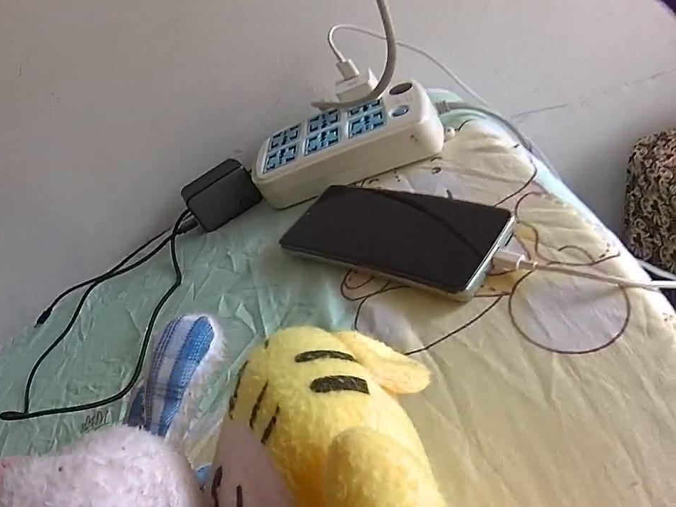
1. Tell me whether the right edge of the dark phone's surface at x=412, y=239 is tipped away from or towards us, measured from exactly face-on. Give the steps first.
Normal (right, down, forward): (-0.44, -0.72, -0.54)
Result: Towards us
